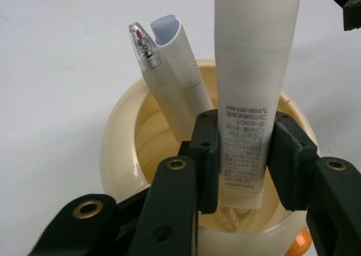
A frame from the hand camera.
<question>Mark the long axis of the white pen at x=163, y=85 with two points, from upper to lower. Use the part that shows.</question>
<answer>x=133, y=23 and x=189, y=139</answer>
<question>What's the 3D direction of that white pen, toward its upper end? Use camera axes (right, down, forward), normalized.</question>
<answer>(-0.36, -0.74, -0.57)</answer>
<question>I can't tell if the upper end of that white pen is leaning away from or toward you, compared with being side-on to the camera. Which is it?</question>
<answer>Toward me</answer>
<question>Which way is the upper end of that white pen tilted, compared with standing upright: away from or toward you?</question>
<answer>Away from me</answer>
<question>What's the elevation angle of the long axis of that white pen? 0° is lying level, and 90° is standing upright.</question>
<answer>53 degrees</answer>
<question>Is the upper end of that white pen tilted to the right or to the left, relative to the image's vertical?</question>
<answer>To the left</answer>
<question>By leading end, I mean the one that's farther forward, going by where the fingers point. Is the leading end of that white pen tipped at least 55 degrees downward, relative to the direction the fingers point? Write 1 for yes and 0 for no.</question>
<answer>1</answer>
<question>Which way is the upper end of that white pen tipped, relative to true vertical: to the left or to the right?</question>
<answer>To the left</answer>
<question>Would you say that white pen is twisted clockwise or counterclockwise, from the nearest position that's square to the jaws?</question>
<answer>Counterclockwise</answer>
